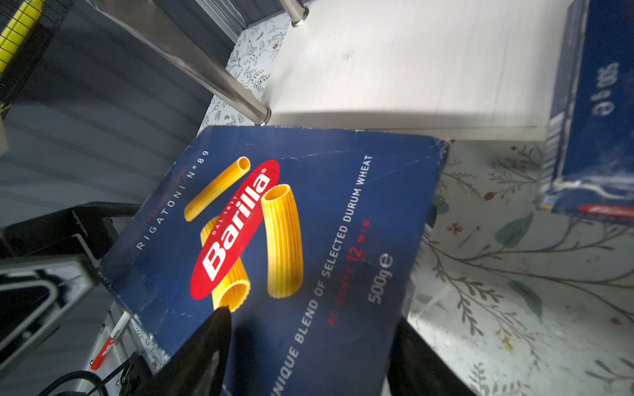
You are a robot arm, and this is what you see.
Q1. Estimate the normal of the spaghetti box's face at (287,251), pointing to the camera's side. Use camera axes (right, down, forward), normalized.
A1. [-0.37, -0.53, -0.77]

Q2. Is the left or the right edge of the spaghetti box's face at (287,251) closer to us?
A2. the right edge

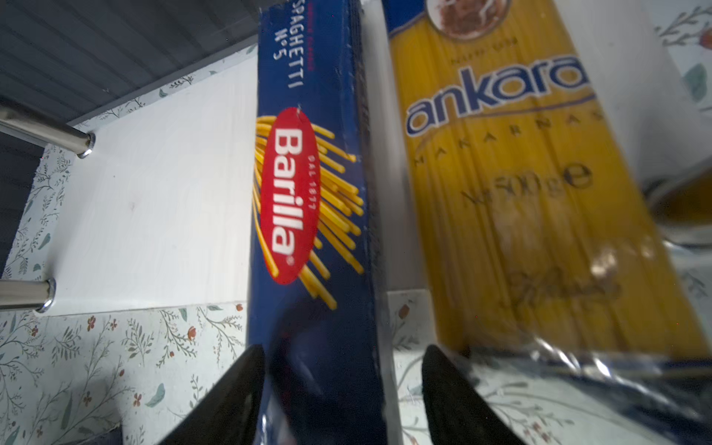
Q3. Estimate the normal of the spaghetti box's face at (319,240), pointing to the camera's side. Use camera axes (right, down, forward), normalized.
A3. [-0.20, -0.28, -0.94]

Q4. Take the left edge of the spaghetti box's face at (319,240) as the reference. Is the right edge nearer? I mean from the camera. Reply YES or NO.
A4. YES

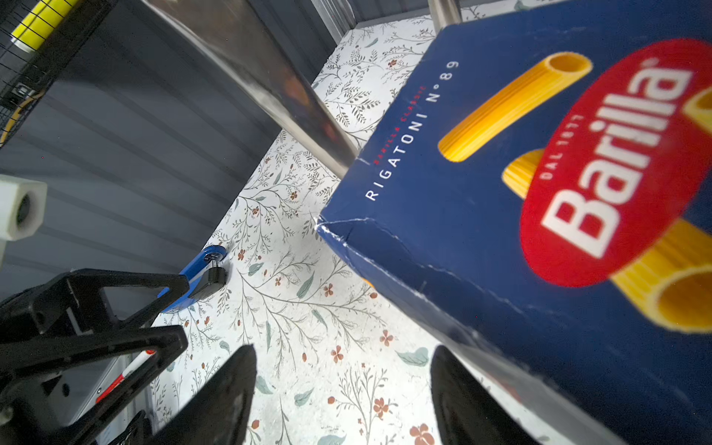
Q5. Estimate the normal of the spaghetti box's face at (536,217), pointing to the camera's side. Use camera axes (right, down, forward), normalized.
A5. [-0.51, -0.45, -0.73]

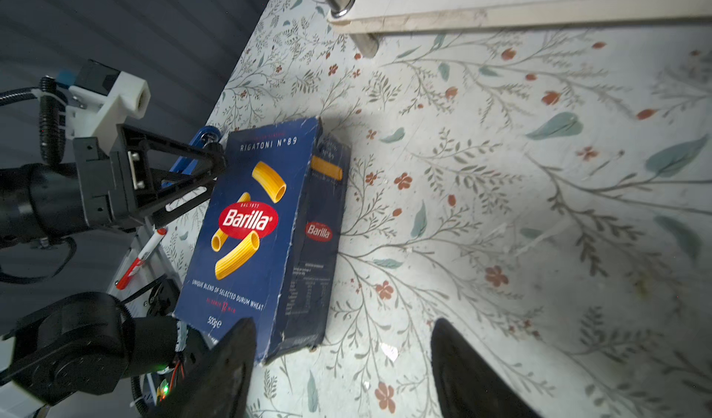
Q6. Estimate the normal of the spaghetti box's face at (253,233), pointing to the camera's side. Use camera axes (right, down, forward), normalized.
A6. [-0.48, -0.29, -0.83]

